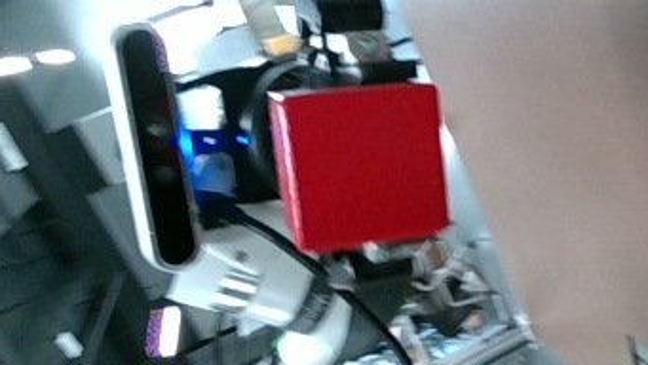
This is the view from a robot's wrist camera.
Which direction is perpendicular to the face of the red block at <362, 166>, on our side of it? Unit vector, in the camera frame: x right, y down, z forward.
[0.04, 0.11, -0.99]
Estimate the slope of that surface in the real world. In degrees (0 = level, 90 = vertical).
87 degrees
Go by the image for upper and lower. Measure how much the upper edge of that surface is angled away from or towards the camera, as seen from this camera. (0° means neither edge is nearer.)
towards by 5 degrees
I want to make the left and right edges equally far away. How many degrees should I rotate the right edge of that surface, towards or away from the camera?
turn it towards the camera by 5 degrees
